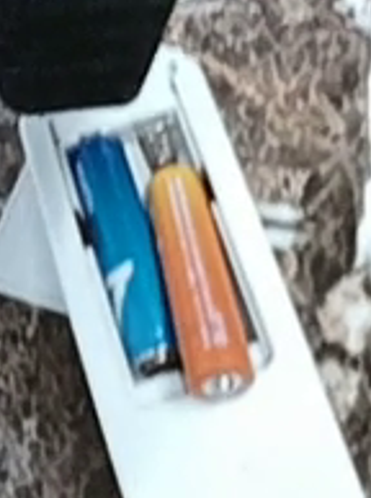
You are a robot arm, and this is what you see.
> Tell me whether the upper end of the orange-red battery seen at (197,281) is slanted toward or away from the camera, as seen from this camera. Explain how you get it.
Ends: upper (169,164); lower (226,397)
Axis, lower to upper (right, down, forward): [-0.20, -0.83, 0.52]
Result: Away
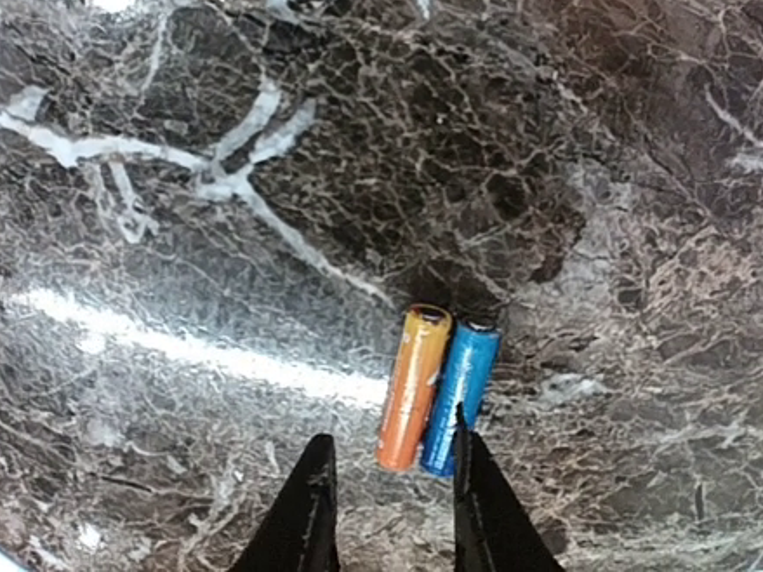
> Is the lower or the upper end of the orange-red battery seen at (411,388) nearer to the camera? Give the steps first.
Ends: upper (431,305); lower (391,470)
Axis, lower to upper (right, down, forward): [0.18, -0.91, -0.38]
Result: Upper
